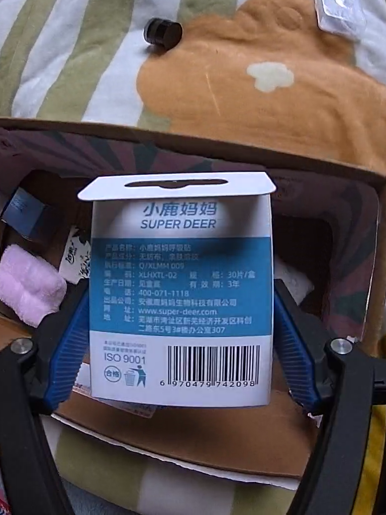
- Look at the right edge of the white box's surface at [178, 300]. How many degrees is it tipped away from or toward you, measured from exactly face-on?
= Toward by 5°.
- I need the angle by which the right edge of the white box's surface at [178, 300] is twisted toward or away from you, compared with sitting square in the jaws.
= Toward by 5°.
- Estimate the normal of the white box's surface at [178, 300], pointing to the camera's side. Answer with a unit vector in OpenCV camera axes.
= [-0.04, -0.01, -1.00]
